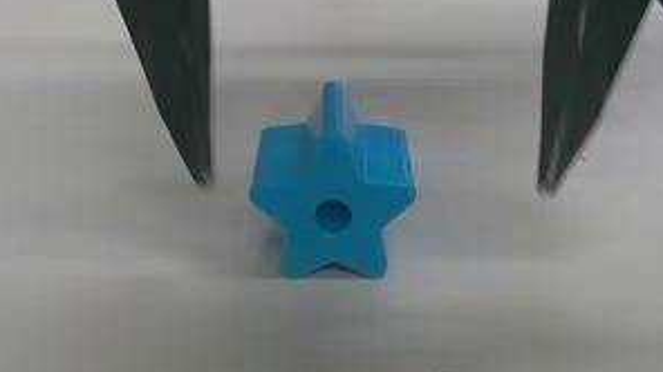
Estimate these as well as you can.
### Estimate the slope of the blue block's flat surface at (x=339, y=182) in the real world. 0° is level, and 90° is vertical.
85 degrees.

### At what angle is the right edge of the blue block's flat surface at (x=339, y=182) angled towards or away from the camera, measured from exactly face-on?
Towards by 4 degrees.

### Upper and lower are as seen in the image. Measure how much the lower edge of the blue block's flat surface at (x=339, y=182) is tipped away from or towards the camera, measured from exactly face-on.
Away by 23 degrees.

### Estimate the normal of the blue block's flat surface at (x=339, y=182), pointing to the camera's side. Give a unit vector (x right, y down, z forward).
x=-0.07, y=0.39, z=-0.92

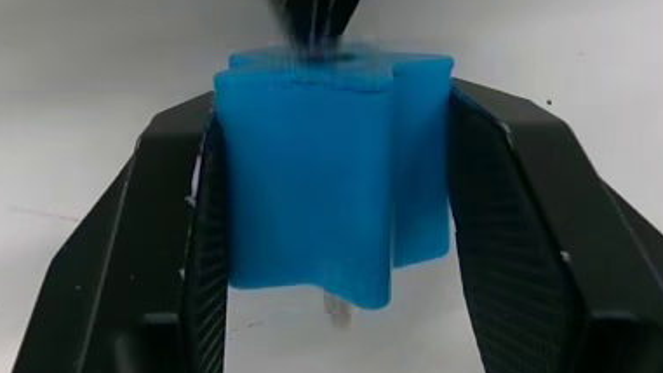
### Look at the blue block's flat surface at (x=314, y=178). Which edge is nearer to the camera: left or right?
Right.

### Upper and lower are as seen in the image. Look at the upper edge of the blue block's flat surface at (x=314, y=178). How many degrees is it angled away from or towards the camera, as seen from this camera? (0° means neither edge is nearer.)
Towards by 17 degrees.

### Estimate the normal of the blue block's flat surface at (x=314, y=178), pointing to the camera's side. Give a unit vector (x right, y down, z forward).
x=-0.15, y=0.29, z=-0.94

